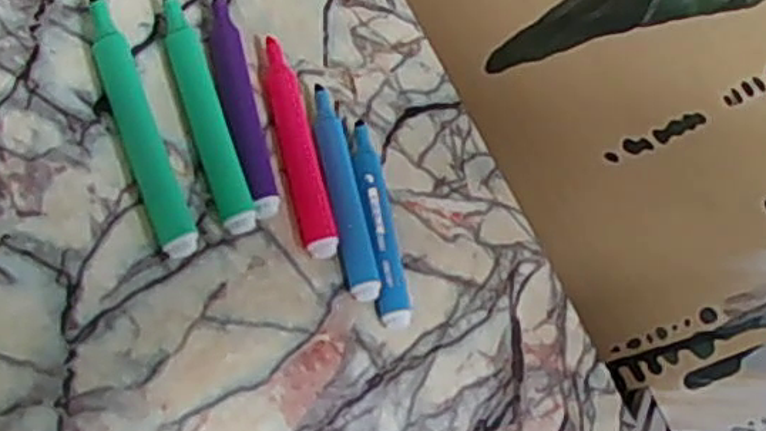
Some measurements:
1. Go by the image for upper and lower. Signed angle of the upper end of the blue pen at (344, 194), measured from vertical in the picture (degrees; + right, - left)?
-13
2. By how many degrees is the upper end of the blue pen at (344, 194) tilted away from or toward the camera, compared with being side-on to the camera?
away from the camera by 22 deg
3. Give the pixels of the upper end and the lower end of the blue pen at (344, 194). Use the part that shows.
(319, 87) and (370, 301)
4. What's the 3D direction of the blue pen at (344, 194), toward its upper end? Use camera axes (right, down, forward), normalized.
x=-0.24, y=-0.91, z=0.33
